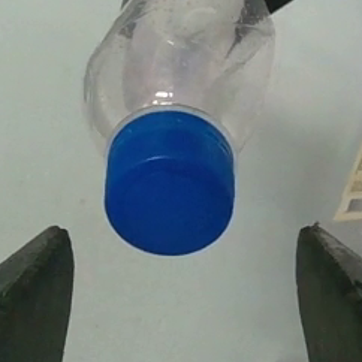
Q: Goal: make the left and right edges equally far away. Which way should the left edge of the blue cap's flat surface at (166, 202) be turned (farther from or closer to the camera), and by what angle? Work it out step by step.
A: Normal (right, down, forward): x=0.00, y=0.54, z=-0.84
Result: Turn it closer to the camera by 1 degree.
